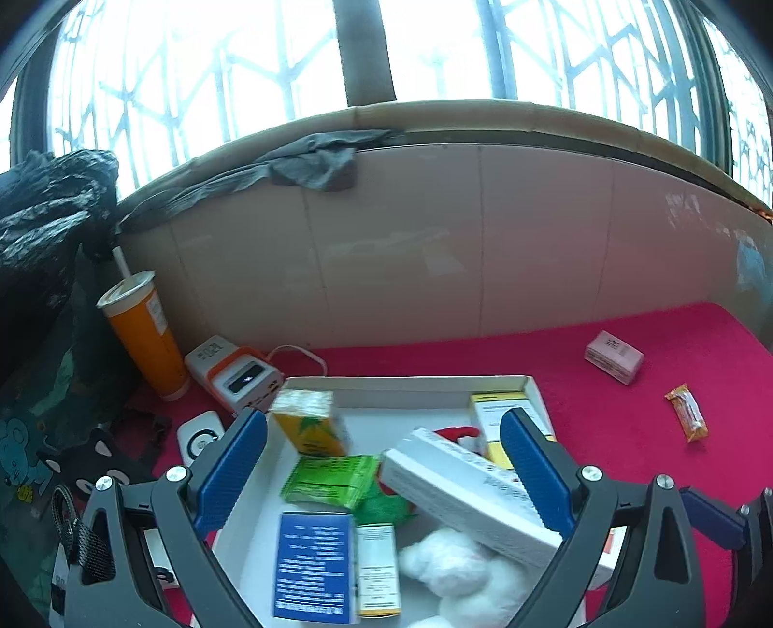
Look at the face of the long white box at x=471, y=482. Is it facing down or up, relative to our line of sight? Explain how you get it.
Normal (right, down, forward): [0.04, -0.94, -0.33]
Result: up
